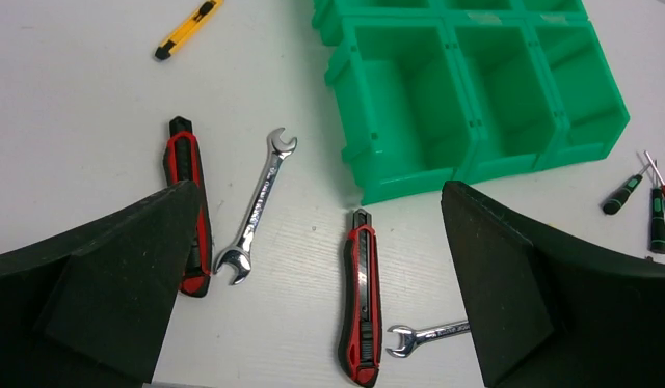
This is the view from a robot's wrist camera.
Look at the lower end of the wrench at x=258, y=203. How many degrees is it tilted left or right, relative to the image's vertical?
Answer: left by 21 degrees
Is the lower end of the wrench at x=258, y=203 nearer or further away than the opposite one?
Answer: nearer
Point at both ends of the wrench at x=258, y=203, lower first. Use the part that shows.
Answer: x=228, y=283 and x=286, y=129
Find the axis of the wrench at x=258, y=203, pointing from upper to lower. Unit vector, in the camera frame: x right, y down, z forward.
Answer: x=-0.28, y=0.92, z=-0.27
